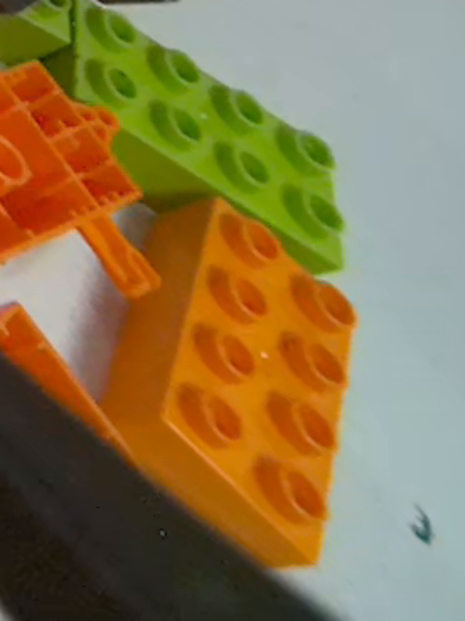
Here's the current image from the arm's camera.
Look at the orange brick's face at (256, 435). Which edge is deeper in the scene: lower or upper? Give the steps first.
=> Normal (right, down, forward): x=0.69, y=-0.35, z=-0.64
Result: The upper edge.
